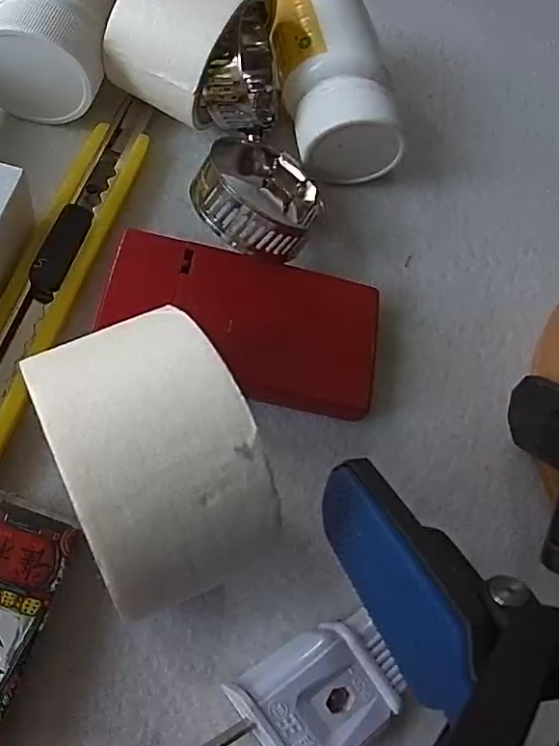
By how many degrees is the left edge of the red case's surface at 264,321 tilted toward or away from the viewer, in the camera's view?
15 deg toward
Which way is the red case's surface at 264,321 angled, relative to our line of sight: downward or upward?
up
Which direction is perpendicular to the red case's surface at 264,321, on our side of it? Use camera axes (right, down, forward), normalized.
[0.26, -0.29, -0.92]
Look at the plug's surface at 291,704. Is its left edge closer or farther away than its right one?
closer
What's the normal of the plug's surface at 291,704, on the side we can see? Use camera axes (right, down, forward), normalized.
[0.35, -0.38, -0.85]
